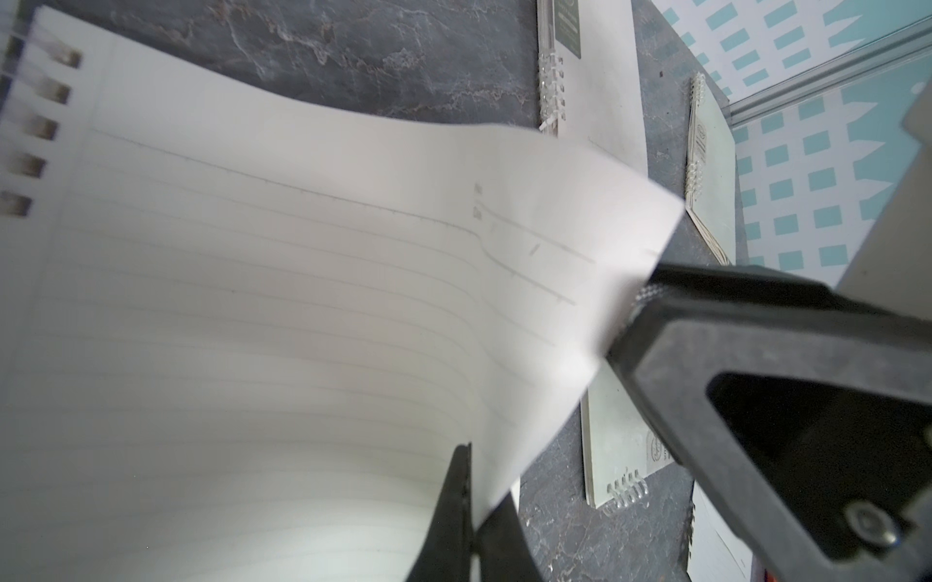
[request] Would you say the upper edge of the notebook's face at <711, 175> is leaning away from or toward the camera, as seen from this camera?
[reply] away
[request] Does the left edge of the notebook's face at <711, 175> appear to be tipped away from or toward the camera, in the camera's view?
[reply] toward
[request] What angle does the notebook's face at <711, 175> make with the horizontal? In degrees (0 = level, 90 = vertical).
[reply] 1 deg
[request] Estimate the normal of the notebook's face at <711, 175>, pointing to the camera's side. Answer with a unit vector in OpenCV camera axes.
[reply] (0.59, -0.10, -0.81)
